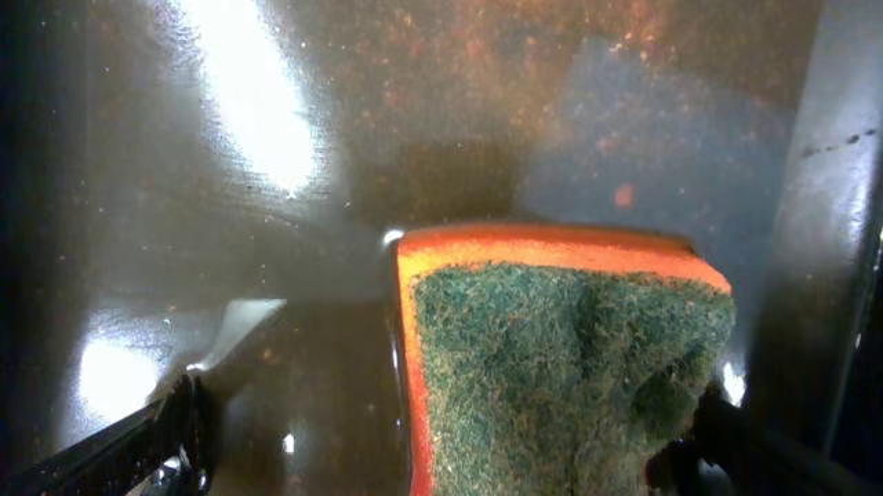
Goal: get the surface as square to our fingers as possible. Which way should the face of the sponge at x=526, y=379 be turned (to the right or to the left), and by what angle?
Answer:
turn it 3 degrees to the right
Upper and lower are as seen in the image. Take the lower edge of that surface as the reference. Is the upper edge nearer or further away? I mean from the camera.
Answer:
nearer
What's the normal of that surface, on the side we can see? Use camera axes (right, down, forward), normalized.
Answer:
[-0.05, 0.16, -0.99]
